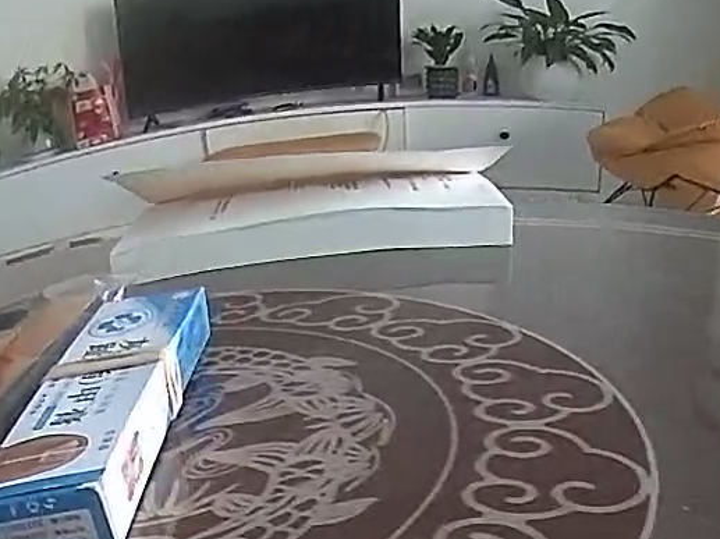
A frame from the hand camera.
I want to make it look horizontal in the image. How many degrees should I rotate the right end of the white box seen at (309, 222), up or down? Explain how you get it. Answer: Ends: right (511, 207); left (110, 259)
Result: turn it 7° down
